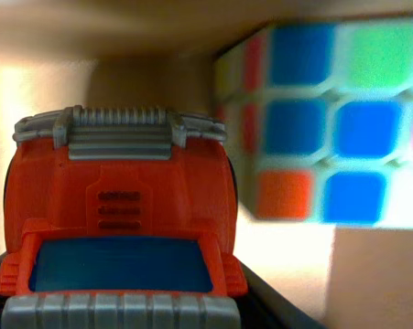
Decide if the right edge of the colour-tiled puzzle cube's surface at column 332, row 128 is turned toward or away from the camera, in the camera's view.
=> away
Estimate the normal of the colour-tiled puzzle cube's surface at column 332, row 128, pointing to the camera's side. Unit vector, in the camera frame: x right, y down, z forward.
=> [0.14, 0.21, -0.97]
